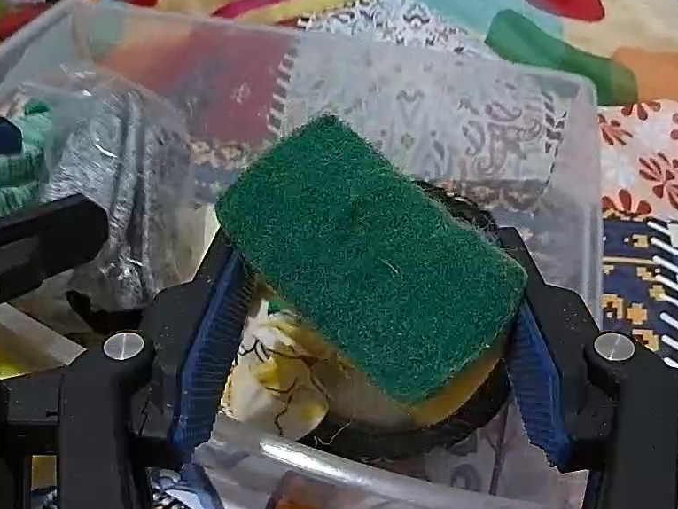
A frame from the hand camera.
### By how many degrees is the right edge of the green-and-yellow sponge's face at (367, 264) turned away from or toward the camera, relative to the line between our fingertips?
Toward by 8°

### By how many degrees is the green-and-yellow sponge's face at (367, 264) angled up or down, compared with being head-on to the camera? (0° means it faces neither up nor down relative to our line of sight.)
Up by 24°

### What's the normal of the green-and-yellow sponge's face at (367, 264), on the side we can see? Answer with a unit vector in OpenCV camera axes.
x=-0.17, y=-0.41, z=-0.89

